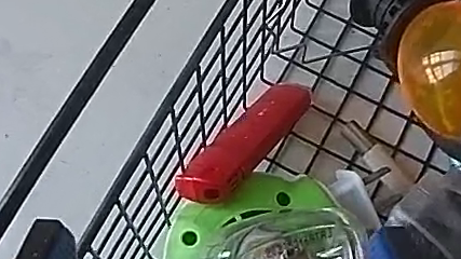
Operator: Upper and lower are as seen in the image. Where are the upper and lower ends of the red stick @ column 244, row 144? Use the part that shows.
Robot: column 302, row 84 and column 186, row 203
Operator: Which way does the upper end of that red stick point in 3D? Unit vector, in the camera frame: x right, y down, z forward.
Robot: x=0.54, y=-0.52, z=0.66
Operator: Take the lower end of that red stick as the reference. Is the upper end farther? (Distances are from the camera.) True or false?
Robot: True
